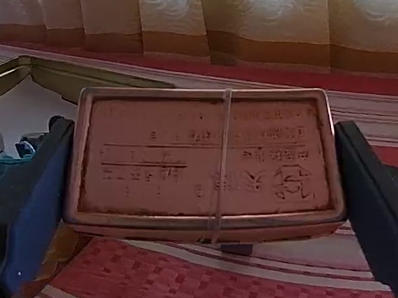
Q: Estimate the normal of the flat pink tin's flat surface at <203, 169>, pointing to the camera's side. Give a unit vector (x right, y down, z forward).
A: x=0.01, y=-0.38, z=-0.93
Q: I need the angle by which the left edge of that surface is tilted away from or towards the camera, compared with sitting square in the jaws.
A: Towards the camera by 1 deg.
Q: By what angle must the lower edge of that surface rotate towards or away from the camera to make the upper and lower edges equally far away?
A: Turn it away from the camera by 19 deg.
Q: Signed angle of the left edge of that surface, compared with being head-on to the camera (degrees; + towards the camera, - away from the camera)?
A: 1
